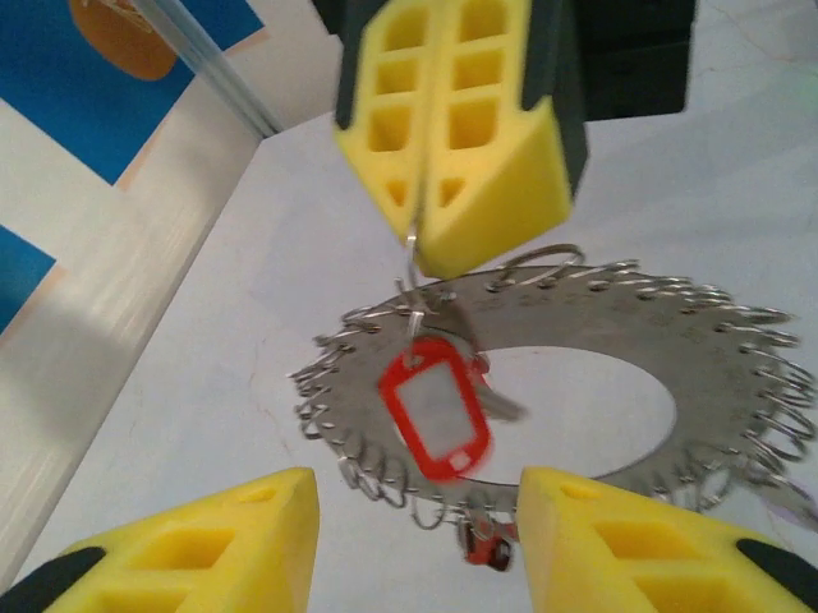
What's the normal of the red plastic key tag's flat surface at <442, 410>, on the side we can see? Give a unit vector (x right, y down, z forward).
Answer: [0.01, 0.33, -0.95]
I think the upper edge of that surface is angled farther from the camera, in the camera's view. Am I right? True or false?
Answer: False
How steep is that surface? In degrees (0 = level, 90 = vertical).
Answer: 64 degrees
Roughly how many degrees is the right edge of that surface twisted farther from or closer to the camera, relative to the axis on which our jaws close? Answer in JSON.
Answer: {"direction": "farther", "degrees": 1}
